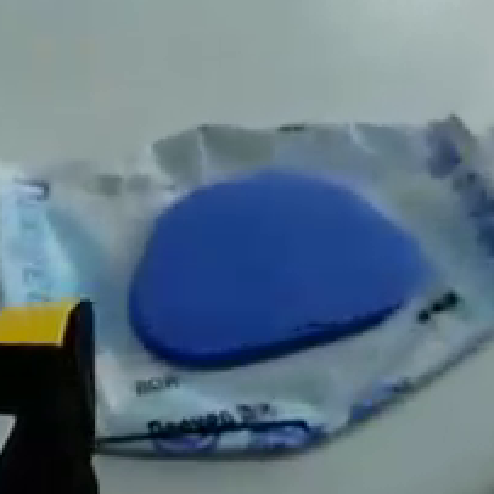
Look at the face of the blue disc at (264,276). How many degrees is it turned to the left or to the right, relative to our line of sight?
6 degrees right.
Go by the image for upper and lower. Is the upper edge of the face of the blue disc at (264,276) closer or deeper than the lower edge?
Deeper.
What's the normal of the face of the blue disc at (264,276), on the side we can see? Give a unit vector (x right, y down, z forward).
[0.07, -0.49, -0.87]
